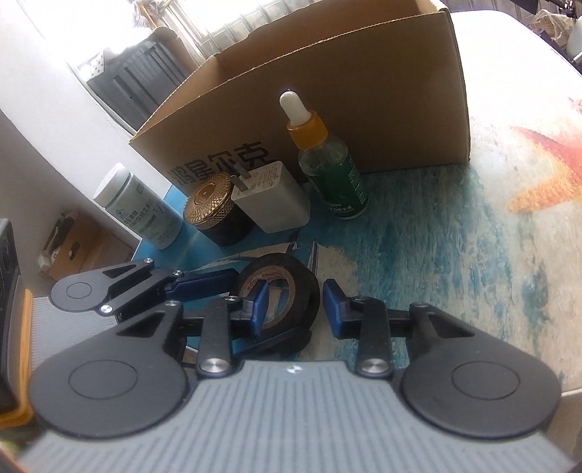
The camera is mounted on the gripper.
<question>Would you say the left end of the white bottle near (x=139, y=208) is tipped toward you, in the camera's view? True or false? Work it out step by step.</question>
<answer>Ends: left (x=105, y=176); right (x=174, y=239)
Axis, right to left (right, down, forward): (-0.46, -0.56, -0.69)
Result: True.</answer>
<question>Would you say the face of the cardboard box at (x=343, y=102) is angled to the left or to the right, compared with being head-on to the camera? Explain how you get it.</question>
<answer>Normal (right, down, forward): (-0.25, 0.87, -0.43)
Result: Left.</answer>
